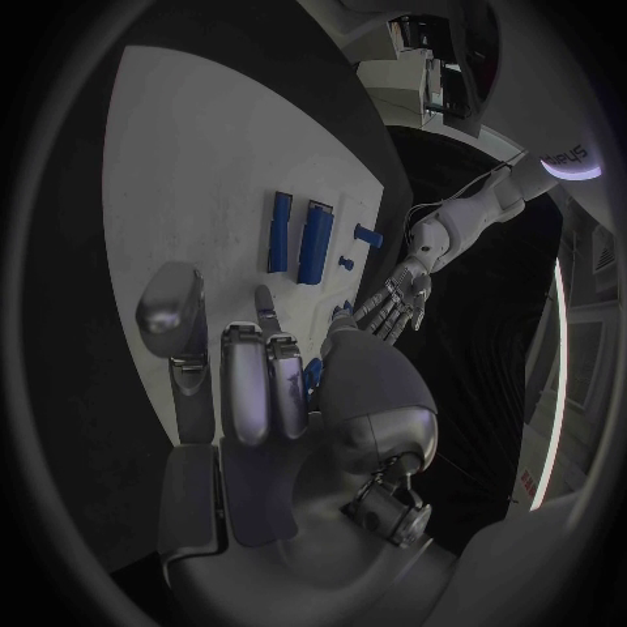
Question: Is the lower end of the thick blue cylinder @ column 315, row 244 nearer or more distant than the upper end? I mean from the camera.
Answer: More distant

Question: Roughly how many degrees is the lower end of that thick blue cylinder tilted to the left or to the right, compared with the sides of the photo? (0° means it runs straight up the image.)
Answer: Left by 10 degrees

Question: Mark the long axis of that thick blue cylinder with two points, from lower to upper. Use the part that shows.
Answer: column 308, row 284 and column 322, row 204

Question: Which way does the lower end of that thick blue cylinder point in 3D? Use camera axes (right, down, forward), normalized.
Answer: x=-0.22, y=0.87, z=0.45

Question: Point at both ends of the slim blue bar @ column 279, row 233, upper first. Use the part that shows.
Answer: column 283, row 192 and column 276, row 273

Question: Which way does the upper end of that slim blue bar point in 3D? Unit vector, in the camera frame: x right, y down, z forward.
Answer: x=0.16, y=-0.89, z=-0.43

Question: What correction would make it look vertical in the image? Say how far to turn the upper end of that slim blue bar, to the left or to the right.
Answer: Turn it left by 5 degrees

